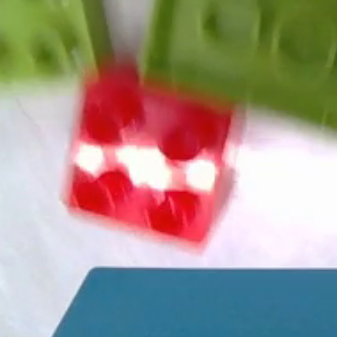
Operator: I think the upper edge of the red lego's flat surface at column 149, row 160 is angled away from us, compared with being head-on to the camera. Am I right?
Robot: nope
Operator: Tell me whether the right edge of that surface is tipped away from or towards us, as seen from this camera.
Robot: towards us
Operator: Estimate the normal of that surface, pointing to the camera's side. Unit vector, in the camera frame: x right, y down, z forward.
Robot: x=-0.23, y=0.32, z=-0.92
